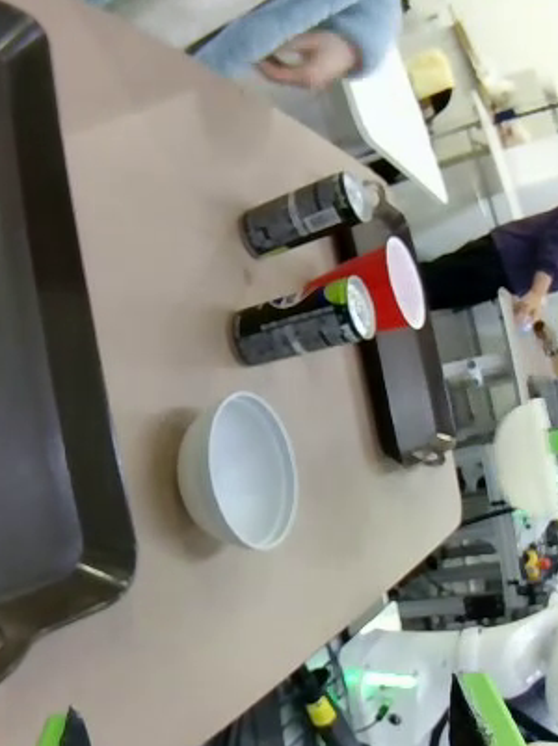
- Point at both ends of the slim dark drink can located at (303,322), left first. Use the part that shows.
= (233,341) and (373,305)
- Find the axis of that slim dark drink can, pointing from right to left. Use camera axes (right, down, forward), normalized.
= (-0.86, 0.20, 0.47)
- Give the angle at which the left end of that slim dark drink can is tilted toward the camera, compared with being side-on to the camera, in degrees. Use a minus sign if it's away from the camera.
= -25
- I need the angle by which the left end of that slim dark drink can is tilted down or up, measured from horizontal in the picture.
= down by 14 degrees
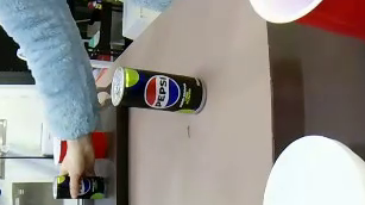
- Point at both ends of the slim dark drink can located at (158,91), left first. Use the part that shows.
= (111,84) and (205,98)
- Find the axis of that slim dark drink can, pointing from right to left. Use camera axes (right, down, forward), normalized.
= (-0.89, -0.14, -0.43)
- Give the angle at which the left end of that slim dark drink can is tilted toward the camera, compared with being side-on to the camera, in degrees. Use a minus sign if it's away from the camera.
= 22
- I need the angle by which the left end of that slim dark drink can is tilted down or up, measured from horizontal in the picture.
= up by 9 degrees
